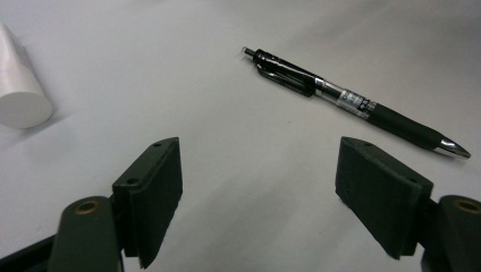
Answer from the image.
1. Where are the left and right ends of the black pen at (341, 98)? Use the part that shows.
(241, 53) and (470, 156)
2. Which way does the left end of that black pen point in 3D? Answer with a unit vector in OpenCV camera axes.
(-0.82, -0.47, 0.31)
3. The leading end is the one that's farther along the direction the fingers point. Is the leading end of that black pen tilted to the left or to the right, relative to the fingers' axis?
To the left
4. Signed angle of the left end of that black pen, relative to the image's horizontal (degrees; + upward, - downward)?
24
